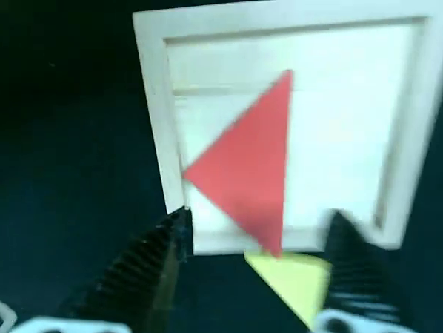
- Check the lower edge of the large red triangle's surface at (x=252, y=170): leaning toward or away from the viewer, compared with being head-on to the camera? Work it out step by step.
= Normal (right, down, forward): (-0.02, 0.44, -0.90)
Result: Away from the viewer.
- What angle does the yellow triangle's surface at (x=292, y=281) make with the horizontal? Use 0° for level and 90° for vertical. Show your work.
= Normal (right, down, forward): (-0.02, 0.44, -0.90)
Up: (-0.02, 0.46, -0.89)
Result: 1 degree.
